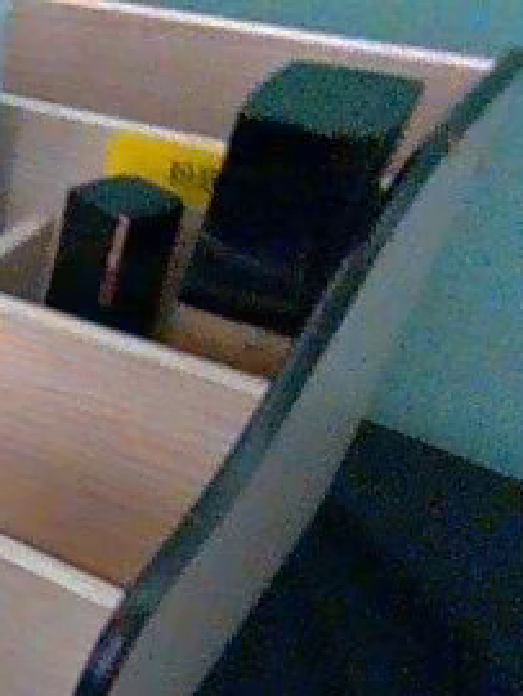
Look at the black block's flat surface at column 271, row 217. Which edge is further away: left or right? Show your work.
Normal (right, down, forward): (-0.26, 0.40, -0.88)
Result: The left edge.
